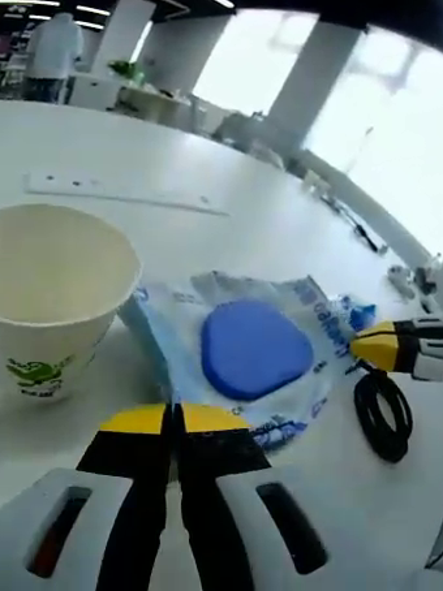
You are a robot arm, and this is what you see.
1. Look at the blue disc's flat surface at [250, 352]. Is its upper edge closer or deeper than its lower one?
Deeper.
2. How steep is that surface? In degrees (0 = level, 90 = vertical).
4°.
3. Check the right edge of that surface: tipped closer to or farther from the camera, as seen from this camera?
Farther.
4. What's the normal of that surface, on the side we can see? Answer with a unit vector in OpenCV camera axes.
x=0.51, y=-0.62, z=-0.60
